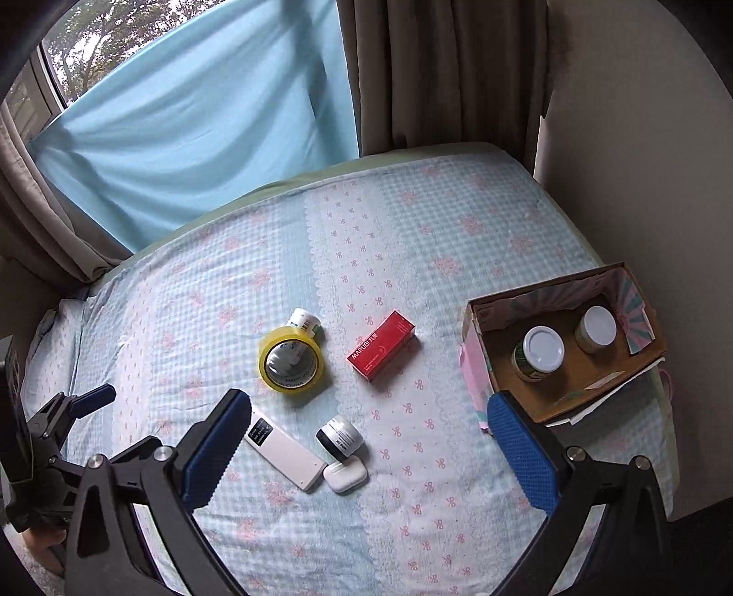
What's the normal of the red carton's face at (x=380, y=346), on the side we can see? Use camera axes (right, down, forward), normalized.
(-0.14, -0.49, -0.86)
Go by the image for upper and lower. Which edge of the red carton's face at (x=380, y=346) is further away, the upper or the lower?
Upper
